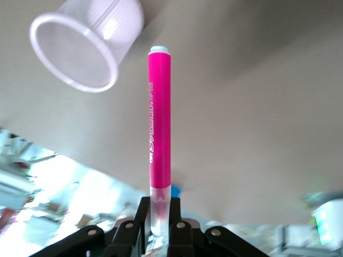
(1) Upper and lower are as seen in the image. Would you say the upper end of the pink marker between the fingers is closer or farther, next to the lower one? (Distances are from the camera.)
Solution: Closer
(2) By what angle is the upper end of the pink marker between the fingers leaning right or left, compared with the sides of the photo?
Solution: 1 degree left
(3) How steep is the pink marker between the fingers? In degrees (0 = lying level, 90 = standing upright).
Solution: 42 degrees
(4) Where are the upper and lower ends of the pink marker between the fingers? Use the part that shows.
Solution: (158, 46) and (160, 237)
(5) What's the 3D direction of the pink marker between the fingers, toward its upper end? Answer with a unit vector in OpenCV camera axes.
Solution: x=0.00, y=-0.98, z=-0.20
